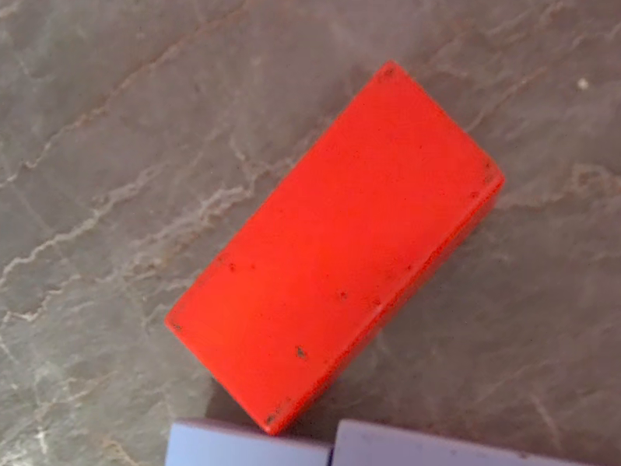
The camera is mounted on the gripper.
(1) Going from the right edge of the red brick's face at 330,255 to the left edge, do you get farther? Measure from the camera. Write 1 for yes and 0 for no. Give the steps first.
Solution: Normal (right, down, forward): (-0.18, -0.26, -0.95)
Result: 1
